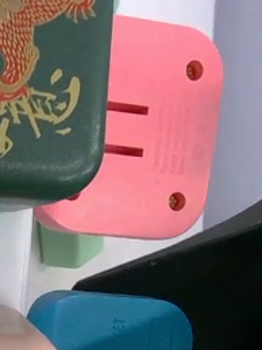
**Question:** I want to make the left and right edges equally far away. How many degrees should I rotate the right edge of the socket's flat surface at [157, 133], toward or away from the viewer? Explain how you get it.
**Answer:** Normal (right, down, forward): x=0.43, y=-0.14, z=-0.89
Result: Turn it toward the viewer by 28 degrees.

